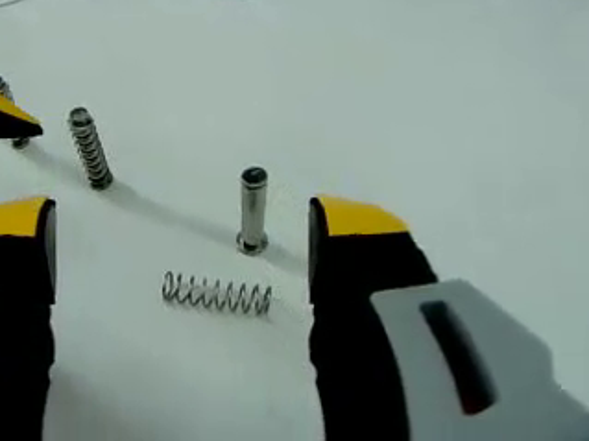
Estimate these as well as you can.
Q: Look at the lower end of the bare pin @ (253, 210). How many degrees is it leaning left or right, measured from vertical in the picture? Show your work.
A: Ends: lower (251, 253); upper (254, 167)
Result: 2 degrees left
